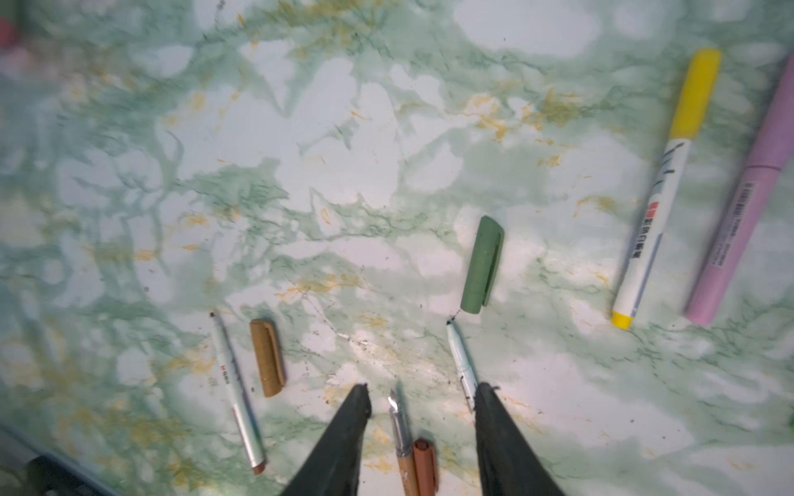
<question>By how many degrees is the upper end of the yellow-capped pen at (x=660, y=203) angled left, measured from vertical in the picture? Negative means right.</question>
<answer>-18</answer>
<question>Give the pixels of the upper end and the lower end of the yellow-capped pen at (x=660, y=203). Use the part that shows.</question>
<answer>(x=709, y=48) and (x=619, y=327)</answer>
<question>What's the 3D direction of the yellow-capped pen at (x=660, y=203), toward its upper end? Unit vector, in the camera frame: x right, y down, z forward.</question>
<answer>x=0.22, y=-0.96, z=-0.17</answer>
